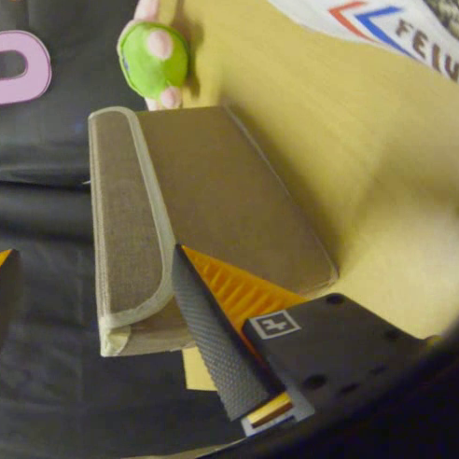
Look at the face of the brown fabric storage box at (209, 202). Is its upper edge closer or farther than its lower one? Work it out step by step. Normal (right, down, forward): [0.32, -0.52, -0.79]
Result: Farther
